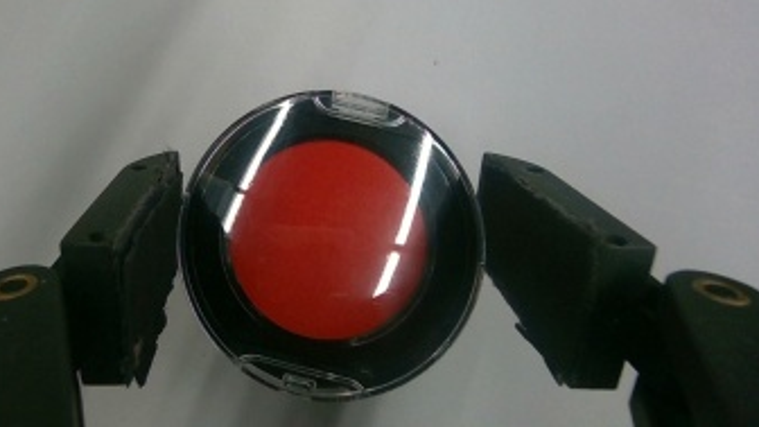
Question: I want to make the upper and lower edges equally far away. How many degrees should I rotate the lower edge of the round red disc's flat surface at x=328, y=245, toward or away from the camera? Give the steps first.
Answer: Normal (right, down, forward): [0.19, -0.14, -0.97]
Result: turn it 5° away from the camera

